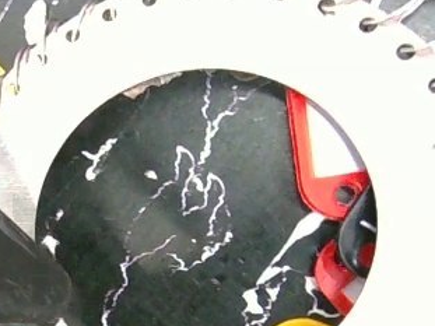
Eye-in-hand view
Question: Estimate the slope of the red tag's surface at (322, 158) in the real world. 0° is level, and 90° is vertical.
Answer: 5 degrees

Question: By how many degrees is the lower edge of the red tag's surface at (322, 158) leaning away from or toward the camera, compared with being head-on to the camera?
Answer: 0 degrees

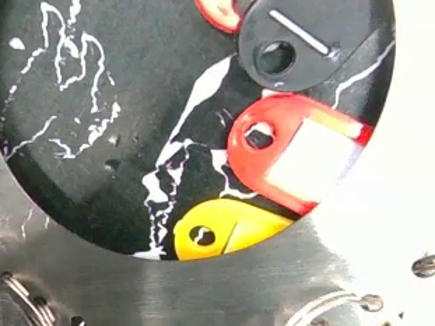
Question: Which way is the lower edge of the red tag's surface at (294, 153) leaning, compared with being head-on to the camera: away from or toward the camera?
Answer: away

